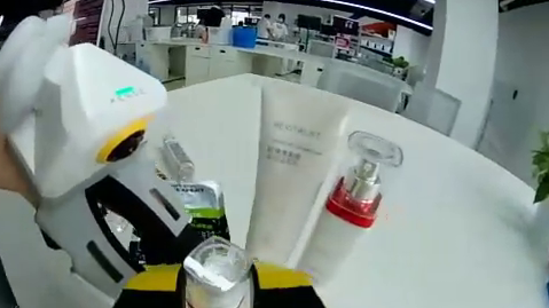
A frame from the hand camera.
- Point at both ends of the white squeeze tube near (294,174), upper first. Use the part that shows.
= (312,86) and (270,262)
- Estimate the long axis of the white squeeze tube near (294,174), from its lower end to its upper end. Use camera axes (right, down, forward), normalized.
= x=0.16, y=-0.90, z=-0.40
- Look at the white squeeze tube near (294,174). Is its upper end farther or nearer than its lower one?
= nearer
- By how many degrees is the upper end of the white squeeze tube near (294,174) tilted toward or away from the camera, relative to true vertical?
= away by 5 degrees
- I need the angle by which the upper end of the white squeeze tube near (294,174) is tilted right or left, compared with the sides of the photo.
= right by 13 degrees
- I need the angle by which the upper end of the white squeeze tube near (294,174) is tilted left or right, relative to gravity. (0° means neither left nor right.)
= left by 1 degree
